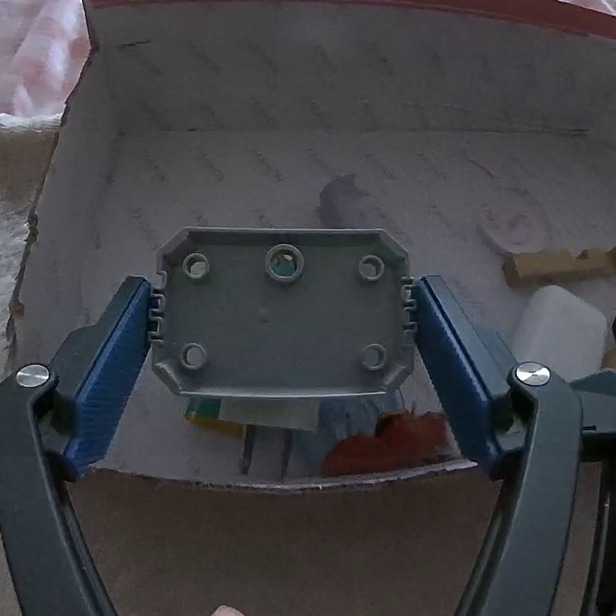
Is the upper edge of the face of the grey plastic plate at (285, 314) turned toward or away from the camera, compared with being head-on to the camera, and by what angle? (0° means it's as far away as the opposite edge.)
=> away from the camera by 8°
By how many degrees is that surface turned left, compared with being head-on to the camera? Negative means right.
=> 0
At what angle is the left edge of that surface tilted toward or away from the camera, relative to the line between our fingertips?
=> away from the camera by 1°
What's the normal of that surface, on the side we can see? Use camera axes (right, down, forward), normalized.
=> [0.05, -0.16, -0.99]
